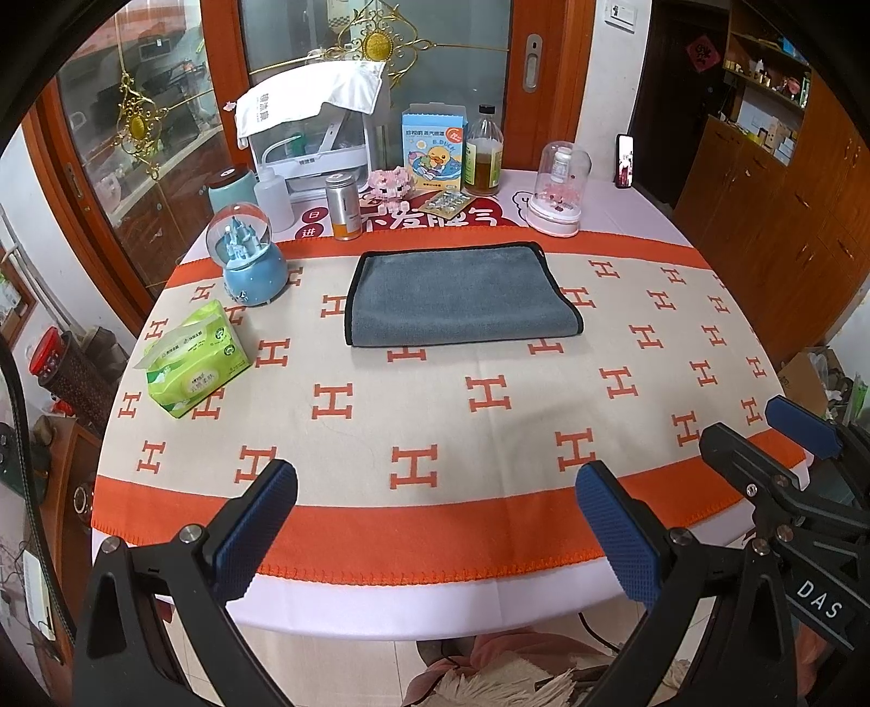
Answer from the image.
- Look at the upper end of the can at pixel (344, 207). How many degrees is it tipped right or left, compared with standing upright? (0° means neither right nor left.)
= Right by 1°
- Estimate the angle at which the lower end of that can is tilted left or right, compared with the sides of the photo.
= Right by 8°
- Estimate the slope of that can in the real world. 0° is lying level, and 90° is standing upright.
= 83°
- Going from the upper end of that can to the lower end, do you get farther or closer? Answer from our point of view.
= Farther
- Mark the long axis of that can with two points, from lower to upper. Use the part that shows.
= (349, 240) and (339, 174)
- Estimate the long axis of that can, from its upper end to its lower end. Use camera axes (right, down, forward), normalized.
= (0.00, 0.68, 0.73)
